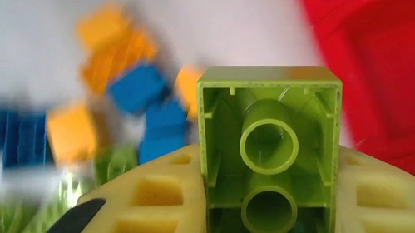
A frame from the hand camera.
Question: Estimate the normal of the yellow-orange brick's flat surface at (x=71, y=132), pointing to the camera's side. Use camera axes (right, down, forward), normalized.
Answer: [-0.14, -0.14, -0.98]

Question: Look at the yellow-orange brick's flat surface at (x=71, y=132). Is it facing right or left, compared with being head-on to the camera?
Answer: left

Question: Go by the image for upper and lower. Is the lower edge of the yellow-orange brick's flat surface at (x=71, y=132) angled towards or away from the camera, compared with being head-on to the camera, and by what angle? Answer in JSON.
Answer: {"direction": "towards", "degrees": 8}

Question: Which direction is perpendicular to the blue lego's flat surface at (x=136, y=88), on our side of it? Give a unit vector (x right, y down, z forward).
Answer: [-0.13, -0.19, -0.97]

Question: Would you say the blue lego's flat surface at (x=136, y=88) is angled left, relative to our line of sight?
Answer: yes

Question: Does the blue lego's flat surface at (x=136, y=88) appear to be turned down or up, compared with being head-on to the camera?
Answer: up

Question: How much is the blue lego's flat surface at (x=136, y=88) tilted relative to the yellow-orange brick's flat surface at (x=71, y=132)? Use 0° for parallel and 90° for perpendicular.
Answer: 3°

